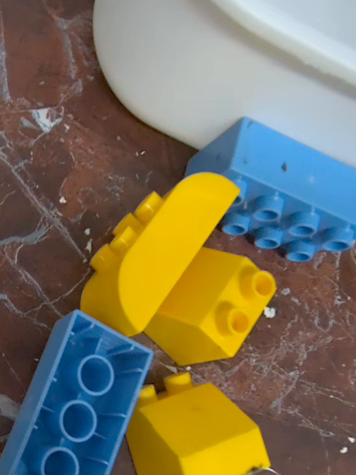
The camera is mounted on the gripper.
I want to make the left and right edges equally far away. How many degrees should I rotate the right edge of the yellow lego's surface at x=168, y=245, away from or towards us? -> turn it towards us by 34 degrees
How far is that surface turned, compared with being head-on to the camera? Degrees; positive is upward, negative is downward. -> 22
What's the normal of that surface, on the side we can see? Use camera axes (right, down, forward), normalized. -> x=0.54, y=-0.33, z=-0.77
